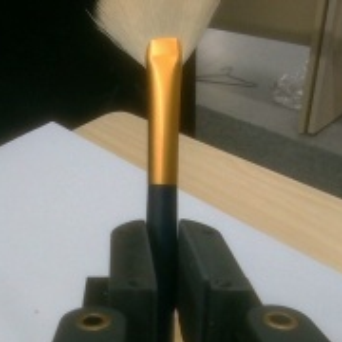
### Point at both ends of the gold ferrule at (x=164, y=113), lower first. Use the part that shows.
(x=162, y=183) and (x=166, y=38)

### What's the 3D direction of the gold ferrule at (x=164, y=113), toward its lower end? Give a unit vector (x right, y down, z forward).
x=-0.02, y=1.00, z=-0.02

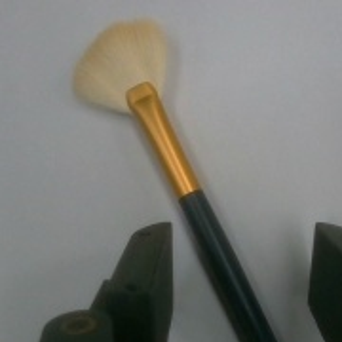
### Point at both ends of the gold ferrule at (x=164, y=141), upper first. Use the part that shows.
(x=137, y=85) and (x=189, y=193)

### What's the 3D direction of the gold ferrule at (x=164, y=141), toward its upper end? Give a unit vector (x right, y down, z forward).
x=-0.41, y=-0.86, z=0.31

